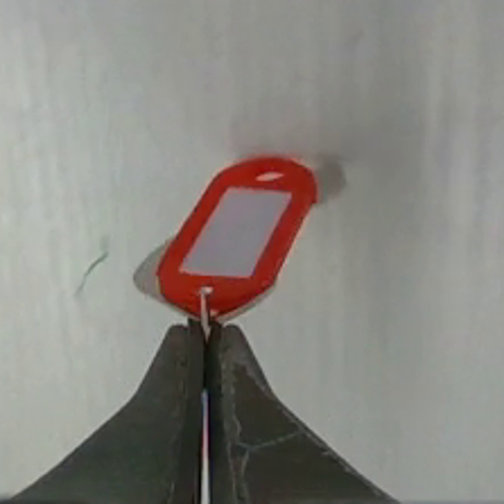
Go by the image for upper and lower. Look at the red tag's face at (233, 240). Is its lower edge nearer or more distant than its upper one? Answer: Nearer
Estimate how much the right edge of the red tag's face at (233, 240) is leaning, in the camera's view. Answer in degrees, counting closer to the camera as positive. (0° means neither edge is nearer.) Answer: 2
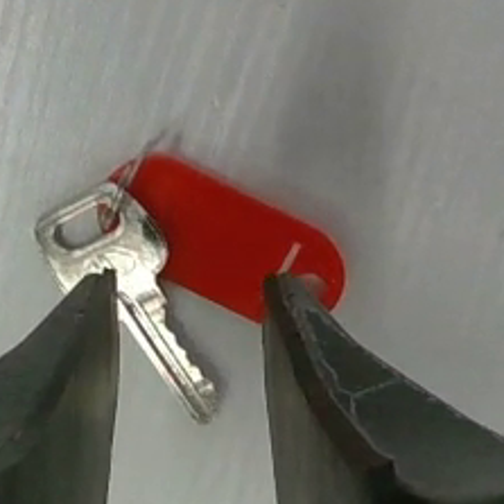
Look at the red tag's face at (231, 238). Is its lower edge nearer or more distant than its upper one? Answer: More distant
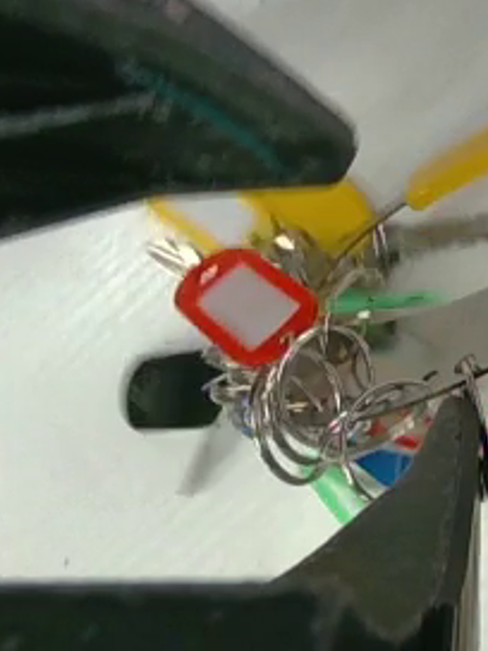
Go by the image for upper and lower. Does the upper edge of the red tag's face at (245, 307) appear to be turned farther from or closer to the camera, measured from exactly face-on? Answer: Farther from the camera
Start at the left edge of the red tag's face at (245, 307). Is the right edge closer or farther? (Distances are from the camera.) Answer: Closer
